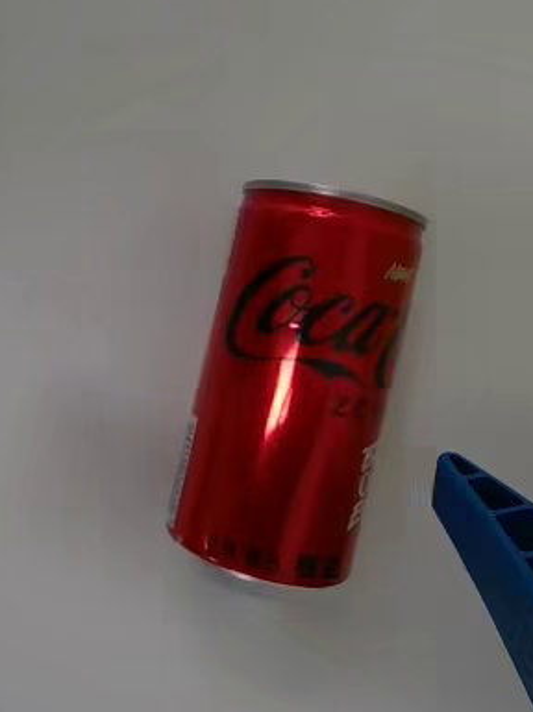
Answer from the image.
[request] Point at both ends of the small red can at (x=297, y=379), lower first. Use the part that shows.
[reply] (x=259, y=580) and (x=332, y=188)
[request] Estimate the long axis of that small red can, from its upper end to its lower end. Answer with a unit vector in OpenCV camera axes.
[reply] x=-0.19, y=0.98, z=0.07
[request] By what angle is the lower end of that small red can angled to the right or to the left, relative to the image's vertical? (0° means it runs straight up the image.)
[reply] left by 11°
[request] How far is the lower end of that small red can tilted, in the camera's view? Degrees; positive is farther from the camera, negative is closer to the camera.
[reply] 5
